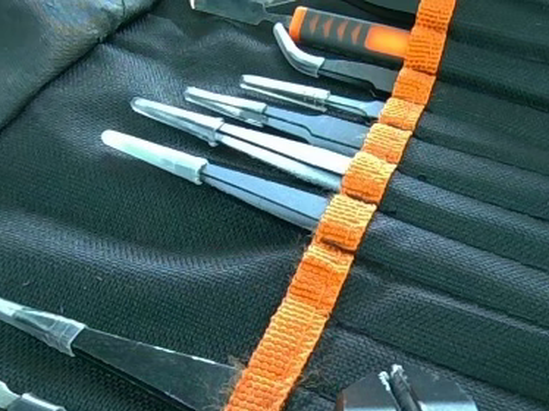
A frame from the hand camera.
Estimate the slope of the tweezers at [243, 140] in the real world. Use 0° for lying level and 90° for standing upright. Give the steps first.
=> Ends: left [131, 103]; right [346, 175]
Axis, right to left (right, down, forward): (-0.91, -0.30, 0.30)
Up: (-0.03, -0.70, -0.71)
Result: 2 degrees
